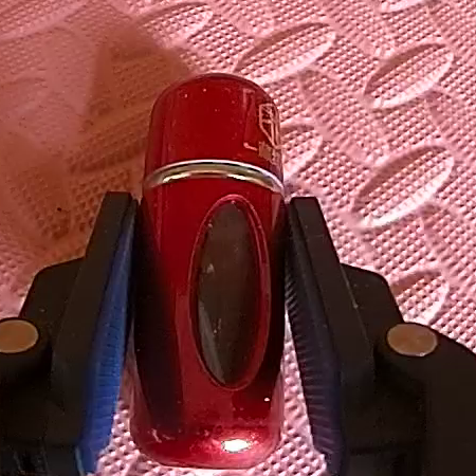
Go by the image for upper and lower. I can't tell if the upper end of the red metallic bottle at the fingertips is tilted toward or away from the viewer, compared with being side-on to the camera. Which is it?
away from the viewer
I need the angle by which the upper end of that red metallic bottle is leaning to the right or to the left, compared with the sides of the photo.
to the right by 2 degrees
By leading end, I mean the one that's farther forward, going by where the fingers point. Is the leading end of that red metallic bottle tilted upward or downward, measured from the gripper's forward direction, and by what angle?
upward by 42 degrees
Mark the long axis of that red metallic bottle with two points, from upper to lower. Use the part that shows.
x=219, y=74 and x=204, y=467
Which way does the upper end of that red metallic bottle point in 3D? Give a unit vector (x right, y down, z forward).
[0.02, -0.96, 0.28]
